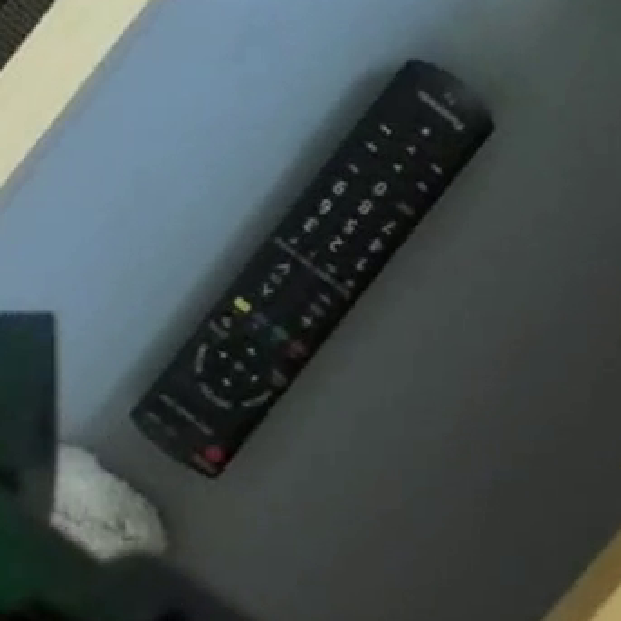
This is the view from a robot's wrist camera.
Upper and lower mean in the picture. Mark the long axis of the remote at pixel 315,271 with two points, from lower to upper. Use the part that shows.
172,457 and 460,81
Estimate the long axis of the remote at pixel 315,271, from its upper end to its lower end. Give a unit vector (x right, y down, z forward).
x=-0.61, y=0.79, z=0.07
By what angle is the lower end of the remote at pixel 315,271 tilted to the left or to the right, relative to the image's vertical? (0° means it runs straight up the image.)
37 degrees left
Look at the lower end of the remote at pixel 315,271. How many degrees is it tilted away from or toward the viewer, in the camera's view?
3 degrees away
